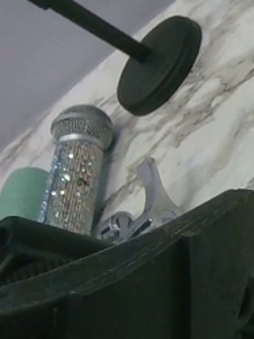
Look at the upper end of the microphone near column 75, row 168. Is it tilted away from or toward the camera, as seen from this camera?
away
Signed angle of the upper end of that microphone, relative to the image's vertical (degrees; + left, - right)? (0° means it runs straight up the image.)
-11
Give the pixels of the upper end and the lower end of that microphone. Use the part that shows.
column 88, row 104 and column 63, row 234
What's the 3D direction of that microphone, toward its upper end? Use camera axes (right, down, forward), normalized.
(0.08, -0.85, 0.53)
